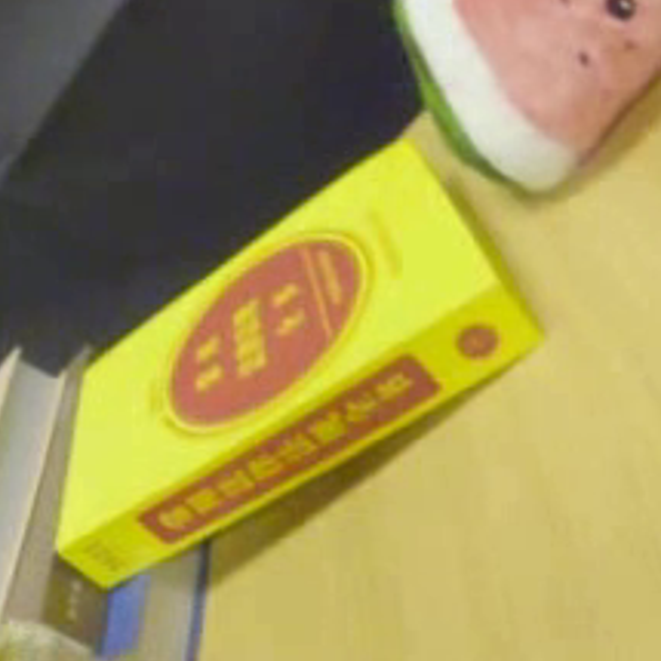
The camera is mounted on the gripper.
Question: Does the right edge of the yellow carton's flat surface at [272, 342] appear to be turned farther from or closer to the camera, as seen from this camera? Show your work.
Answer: Normal (right, down, forward): x=-0.60, y=-0.61, z=-0.52
Result: closer

